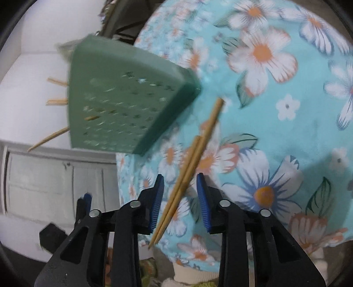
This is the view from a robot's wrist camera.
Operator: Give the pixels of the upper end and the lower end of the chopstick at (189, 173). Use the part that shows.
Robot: (221, 98) and (153, 246)
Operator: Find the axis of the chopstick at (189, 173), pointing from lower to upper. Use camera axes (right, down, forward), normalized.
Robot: (0.33, -0.90, -0.29)
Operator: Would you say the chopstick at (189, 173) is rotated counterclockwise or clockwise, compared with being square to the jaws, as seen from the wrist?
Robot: Clockwise.
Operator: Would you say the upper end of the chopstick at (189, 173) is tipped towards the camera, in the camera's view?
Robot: Yes.
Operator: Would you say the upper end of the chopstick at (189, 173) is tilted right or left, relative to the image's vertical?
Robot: Right.
